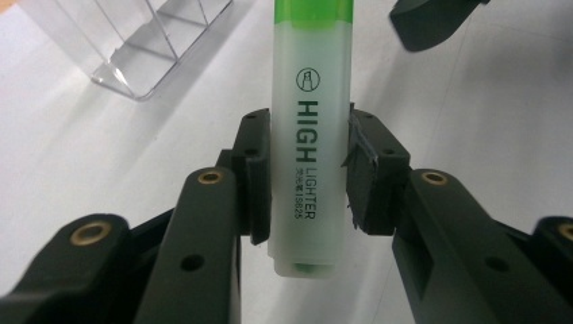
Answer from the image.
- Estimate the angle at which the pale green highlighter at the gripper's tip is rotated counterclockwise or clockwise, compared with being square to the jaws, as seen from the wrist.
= clockwise by 2 degrees
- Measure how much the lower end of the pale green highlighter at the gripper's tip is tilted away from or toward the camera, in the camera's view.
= away from the camera by 5 degrees
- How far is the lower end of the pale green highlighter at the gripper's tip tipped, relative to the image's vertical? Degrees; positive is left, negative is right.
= 2
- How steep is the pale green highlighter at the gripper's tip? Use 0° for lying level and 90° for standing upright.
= 35 degrees
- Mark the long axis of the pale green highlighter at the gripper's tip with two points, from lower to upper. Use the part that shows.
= column 306, row 277 and column 317, row 0
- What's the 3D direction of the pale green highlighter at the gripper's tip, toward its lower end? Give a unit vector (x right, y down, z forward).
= [-0.03, 0.99, 0.14]
